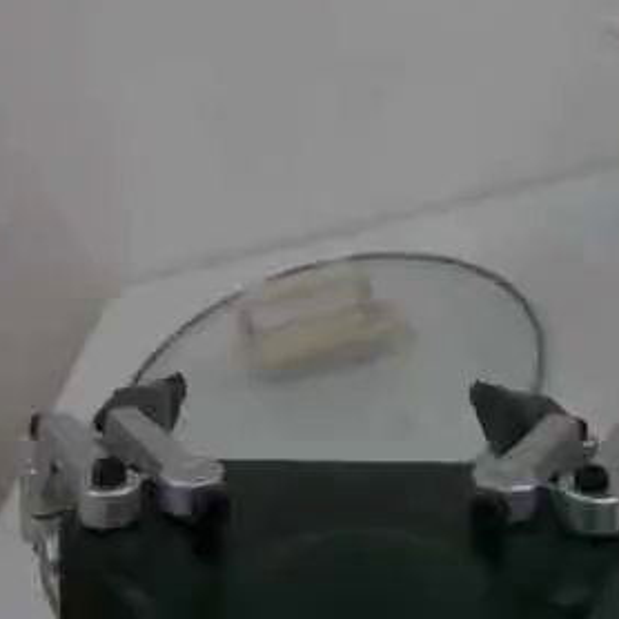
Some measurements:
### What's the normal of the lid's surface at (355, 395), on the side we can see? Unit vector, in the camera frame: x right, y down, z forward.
x=-0.27, y=-0.81, z=-0.52

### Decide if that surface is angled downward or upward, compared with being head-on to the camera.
upward

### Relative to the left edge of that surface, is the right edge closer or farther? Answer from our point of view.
closer

